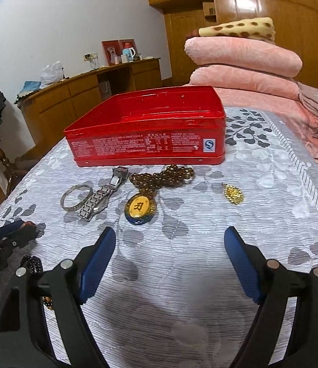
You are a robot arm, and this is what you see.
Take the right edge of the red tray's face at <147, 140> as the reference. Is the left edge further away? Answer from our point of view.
yes

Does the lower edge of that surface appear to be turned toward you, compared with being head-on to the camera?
no

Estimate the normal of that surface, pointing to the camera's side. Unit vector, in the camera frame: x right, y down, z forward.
x=-0.19, y=0.66, z=-0.73

